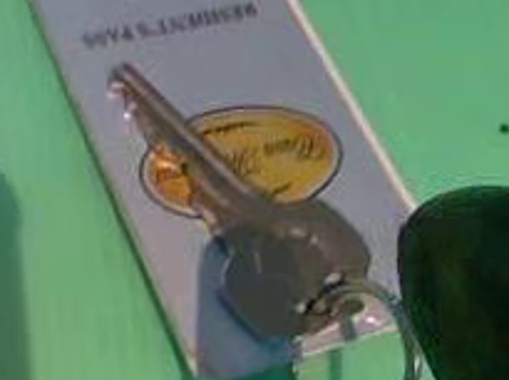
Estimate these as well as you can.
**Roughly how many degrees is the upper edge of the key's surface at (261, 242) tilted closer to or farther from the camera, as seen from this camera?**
25 degrees farther

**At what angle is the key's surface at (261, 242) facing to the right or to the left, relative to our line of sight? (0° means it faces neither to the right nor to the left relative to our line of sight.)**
24 degrees right

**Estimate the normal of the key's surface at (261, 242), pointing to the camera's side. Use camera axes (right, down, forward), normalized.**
[0.37, -0.44, -0.82]

